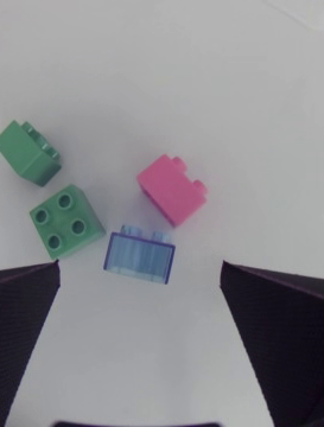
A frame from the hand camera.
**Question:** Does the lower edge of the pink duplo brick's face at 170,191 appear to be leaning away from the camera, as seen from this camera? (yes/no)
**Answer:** no

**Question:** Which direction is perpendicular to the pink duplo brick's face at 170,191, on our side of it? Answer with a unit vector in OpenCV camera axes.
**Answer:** x=-0.02, y=-0.10, z=-1.00

